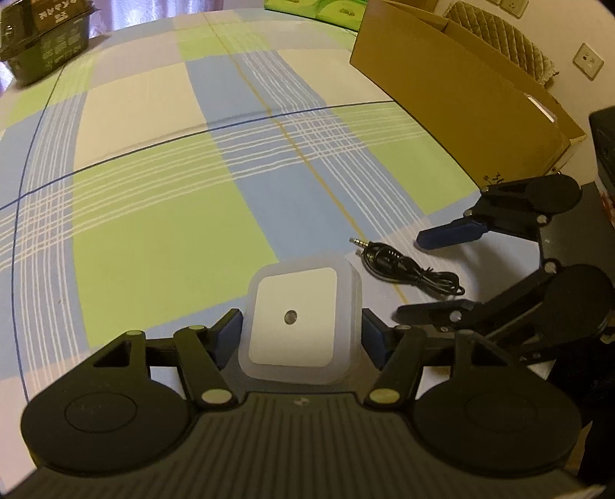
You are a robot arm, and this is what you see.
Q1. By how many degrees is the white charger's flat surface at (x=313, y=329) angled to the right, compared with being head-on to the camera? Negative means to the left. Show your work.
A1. Normal (right, down, forward): [-0.43, -0.48, -0.76]
Result: -26

